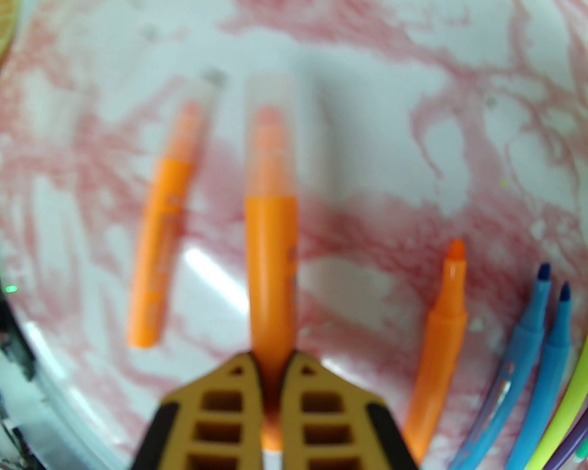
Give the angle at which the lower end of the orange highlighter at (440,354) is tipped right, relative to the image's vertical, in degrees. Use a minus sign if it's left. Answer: -13
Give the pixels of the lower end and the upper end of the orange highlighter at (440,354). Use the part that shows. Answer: (405,462) and (457,239)
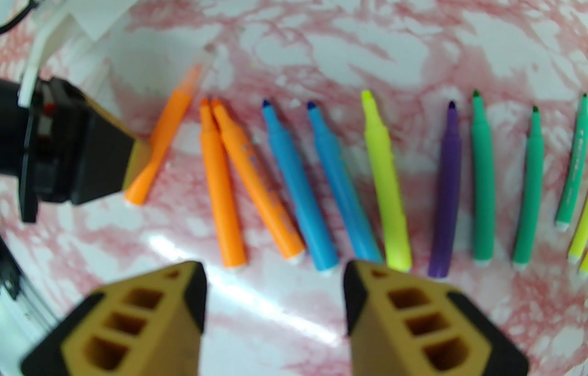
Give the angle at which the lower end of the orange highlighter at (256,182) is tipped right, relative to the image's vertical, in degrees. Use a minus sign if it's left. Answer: 27
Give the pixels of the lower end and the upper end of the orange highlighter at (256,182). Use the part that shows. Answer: (299,262) and (215,99)
